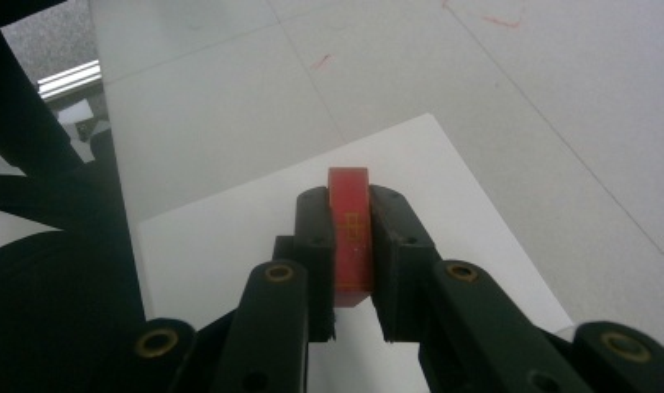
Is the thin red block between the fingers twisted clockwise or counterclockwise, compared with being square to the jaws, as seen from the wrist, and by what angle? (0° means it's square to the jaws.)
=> 1° counterclockwise
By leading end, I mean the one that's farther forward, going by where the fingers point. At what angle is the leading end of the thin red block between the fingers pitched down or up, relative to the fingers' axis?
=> 46° up
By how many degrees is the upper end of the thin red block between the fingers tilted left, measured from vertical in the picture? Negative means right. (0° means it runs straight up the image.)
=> 3
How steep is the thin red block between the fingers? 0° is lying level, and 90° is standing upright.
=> 2°
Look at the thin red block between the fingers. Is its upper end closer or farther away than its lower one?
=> farther away
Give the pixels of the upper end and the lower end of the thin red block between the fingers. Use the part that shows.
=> x=348, y=166 and x=355, y=297
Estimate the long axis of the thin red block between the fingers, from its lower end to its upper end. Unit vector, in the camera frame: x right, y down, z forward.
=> (-0.03, -0.90, 0.44)
